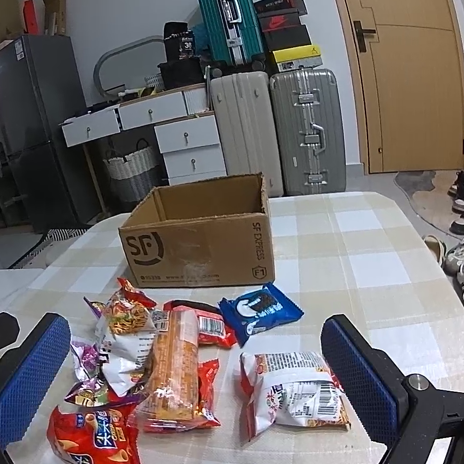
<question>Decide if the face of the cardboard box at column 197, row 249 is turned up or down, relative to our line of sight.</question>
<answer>Down</answer>
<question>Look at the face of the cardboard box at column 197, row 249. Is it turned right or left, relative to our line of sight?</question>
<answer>Left</answer>
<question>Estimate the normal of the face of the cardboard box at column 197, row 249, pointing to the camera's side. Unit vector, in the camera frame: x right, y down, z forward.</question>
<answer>(-0.14, 0.46, -0.88)</answer>
